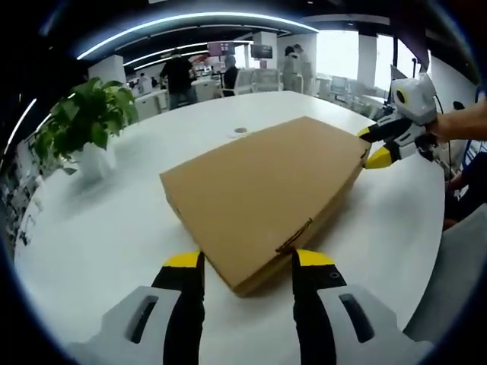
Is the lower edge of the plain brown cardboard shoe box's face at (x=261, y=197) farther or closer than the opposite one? Closer
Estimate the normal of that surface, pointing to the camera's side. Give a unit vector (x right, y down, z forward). x=-0.04, y=-0.74, z=-0.67
